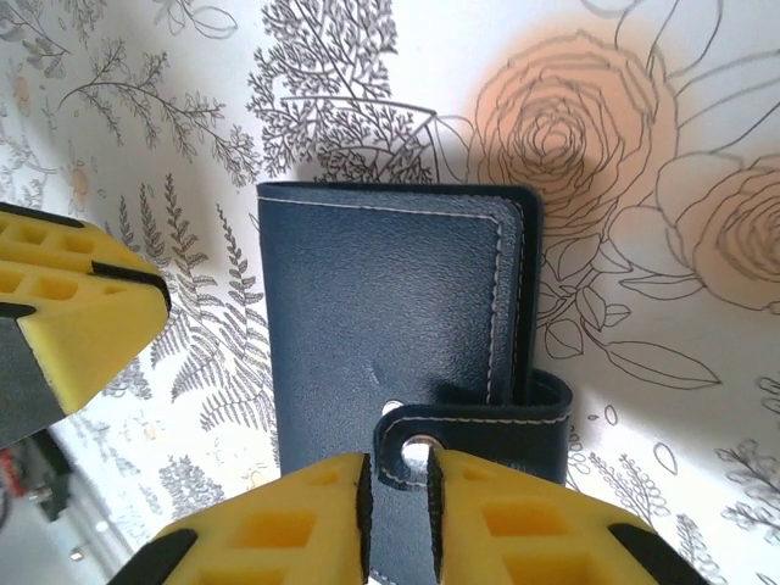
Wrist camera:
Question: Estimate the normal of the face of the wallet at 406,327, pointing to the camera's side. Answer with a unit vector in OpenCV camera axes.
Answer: x=-0.56, y=0.24, z=-0.80

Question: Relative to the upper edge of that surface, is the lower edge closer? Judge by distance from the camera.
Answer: Nope

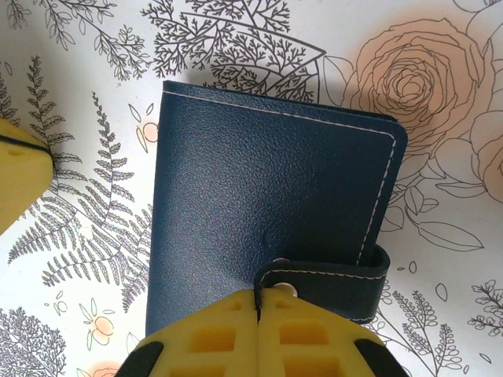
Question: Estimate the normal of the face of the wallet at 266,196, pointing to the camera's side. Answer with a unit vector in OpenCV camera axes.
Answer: x=-0.24, y=0.25, z=-0.94

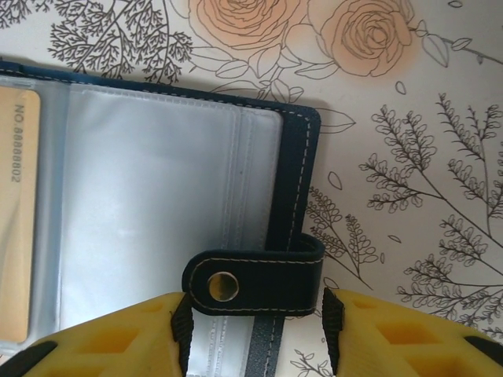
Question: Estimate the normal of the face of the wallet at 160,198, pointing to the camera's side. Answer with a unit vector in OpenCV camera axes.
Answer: x=0.00, y=0.14, z=-0.99

